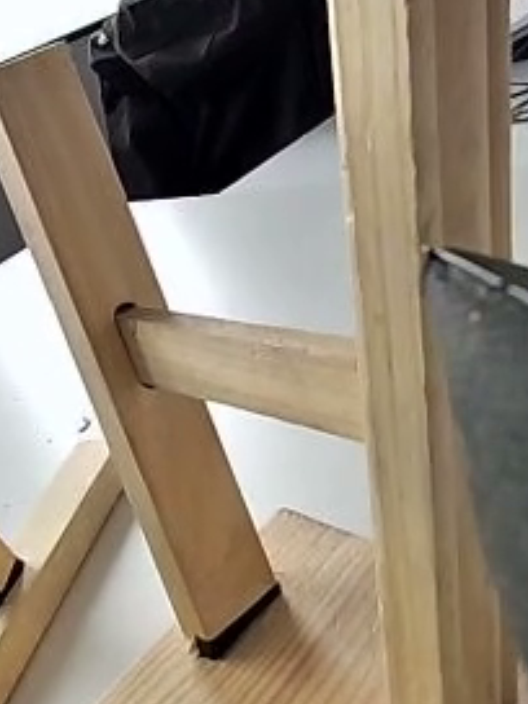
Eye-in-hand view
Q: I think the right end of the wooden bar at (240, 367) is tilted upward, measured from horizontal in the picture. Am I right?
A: No
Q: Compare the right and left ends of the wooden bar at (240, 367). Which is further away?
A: Left
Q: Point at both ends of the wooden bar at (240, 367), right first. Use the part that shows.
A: (372, 398) and (111, 338)
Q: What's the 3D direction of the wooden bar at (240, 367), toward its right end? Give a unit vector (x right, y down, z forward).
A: (0.70, 0.14, -0.70)
